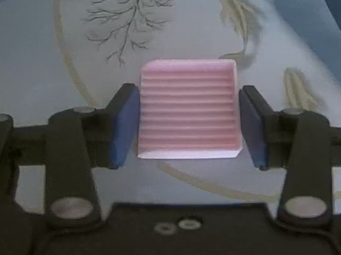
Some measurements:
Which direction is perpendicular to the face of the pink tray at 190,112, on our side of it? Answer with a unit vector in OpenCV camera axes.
x=-0.09, y=-0.22, z=-0.97
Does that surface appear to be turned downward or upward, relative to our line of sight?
Up.
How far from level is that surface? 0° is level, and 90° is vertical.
6 deg.
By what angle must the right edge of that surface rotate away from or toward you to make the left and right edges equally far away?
Turn it 3 deg away from me.
